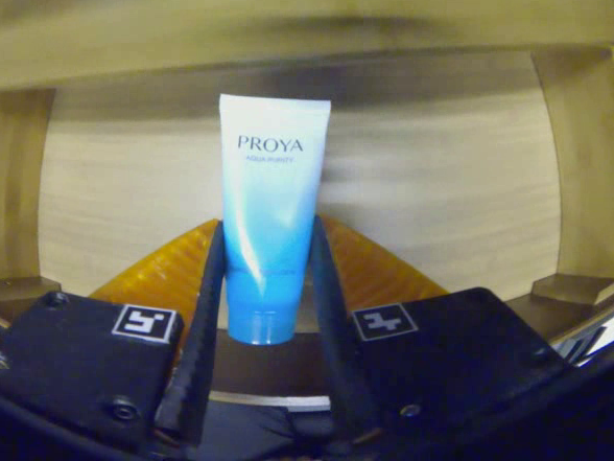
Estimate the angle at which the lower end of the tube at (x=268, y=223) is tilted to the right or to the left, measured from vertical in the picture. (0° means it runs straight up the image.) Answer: 3 degrees left
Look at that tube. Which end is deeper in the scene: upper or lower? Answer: Lower
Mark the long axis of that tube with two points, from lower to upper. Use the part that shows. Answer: (x=261, y=344) and (x=276, y=96)
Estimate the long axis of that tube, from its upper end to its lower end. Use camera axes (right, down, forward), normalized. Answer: x=-0.07, y=0.91, z=0.41
